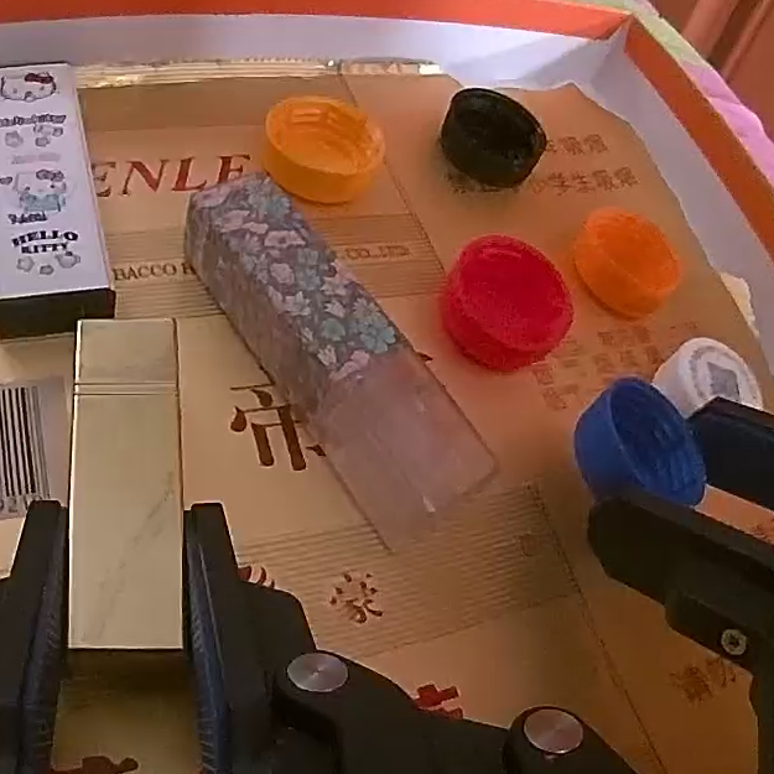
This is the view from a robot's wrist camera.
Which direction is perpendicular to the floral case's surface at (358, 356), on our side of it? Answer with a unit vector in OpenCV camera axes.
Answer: [0.29, -0.49, -0.82]
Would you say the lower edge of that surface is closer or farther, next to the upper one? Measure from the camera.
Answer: closer
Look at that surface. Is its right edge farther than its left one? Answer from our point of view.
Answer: yep
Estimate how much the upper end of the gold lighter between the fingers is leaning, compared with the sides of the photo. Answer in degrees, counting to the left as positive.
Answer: -2
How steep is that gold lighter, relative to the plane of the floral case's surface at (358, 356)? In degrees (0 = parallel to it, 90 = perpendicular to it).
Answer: 0°
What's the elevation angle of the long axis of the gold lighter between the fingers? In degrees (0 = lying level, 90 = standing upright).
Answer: 1°
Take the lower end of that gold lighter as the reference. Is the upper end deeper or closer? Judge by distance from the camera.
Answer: deeper
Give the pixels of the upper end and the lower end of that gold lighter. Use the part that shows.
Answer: (132, 317) and (121, 652)
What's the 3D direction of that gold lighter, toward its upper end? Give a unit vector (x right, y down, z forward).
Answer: [-0.15, -0.87, 0.47]
